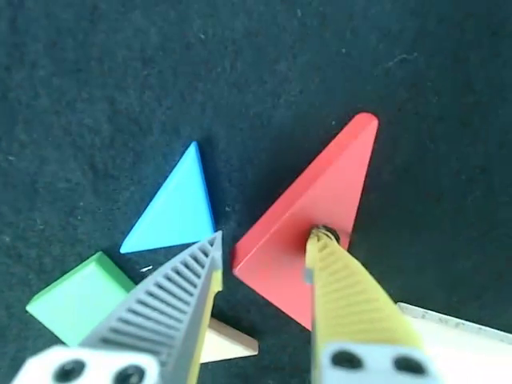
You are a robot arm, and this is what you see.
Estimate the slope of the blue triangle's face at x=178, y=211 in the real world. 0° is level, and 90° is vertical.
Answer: 3 degrees.
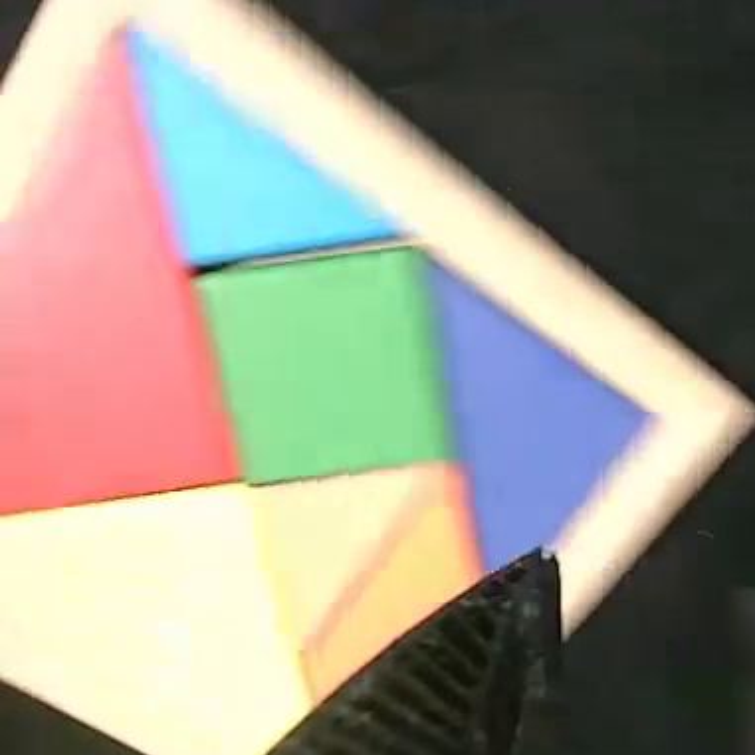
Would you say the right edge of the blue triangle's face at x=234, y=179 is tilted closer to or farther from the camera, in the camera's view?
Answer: Closer.
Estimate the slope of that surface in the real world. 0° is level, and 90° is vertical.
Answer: 1 degree.
